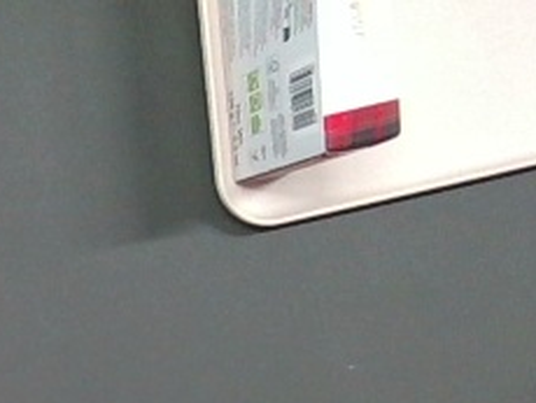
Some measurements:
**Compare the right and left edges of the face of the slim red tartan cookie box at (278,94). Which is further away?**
left

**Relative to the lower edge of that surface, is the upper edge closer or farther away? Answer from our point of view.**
closer

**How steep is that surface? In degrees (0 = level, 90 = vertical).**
87°

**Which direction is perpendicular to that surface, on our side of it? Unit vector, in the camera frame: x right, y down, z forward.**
x=-0.89, y=0.11, z=-0.44

